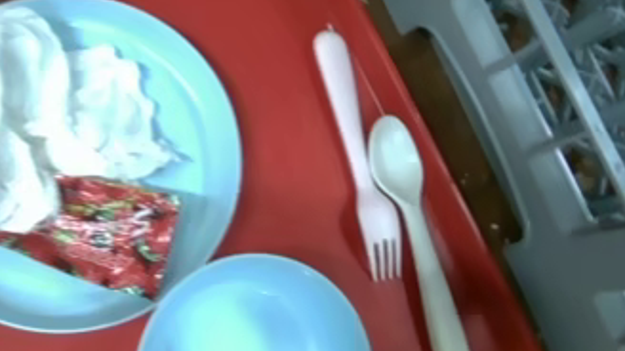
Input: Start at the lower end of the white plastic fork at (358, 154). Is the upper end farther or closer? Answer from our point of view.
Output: Farther
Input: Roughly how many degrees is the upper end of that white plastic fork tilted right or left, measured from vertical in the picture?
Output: 15° left
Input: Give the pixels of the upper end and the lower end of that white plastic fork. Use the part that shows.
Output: (325, 30) and (391, 278)
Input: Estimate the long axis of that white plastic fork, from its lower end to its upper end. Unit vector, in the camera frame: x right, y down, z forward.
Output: (-0.24, -0.96, 0.14)
